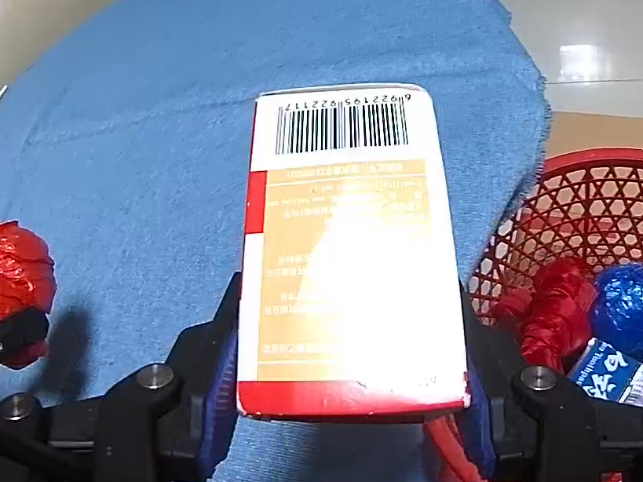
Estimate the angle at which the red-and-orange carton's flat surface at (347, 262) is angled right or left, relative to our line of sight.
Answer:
6 degrees left
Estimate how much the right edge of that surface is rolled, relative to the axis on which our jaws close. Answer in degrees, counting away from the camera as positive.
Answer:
-7
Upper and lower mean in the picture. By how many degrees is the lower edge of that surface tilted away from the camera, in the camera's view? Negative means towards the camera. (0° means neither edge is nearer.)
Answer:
-17
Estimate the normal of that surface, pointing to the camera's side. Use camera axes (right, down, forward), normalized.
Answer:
[-0.16, -0.33, -0.93]
